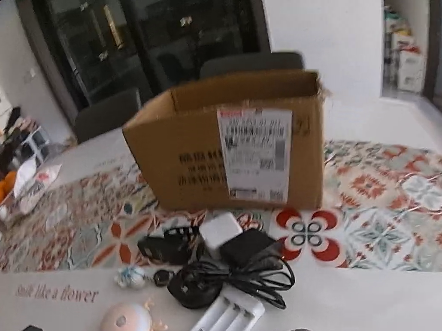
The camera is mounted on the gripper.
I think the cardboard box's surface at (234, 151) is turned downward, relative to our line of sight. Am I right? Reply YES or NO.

YES

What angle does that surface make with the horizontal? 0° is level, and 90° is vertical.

89°

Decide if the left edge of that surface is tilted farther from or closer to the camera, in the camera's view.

Farther from the camera

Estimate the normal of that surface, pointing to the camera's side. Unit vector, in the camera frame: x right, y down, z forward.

[-0.26, 0.58, -0.78]

